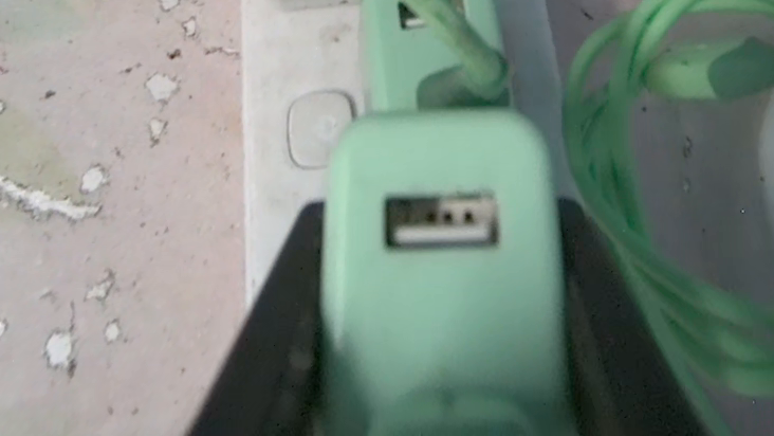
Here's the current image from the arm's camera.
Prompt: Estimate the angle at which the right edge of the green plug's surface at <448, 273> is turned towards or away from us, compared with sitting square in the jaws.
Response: away by 3 deg

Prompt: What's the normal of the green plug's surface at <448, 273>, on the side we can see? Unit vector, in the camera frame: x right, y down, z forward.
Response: (0.00, -0.02, -1.00)

